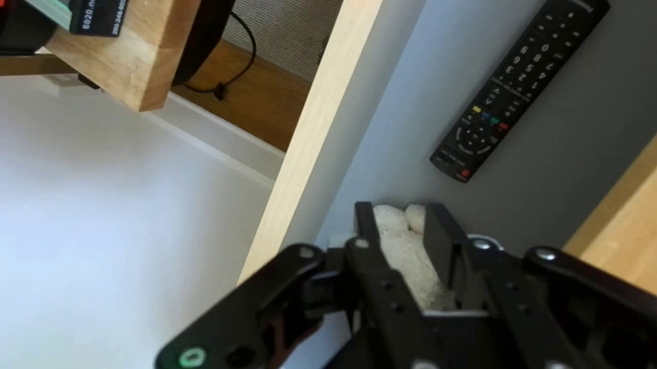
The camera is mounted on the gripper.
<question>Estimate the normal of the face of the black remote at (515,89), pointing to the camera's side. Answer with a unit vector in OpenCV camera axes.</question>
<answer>[-0.37, 0.26, -0.89]</answer>
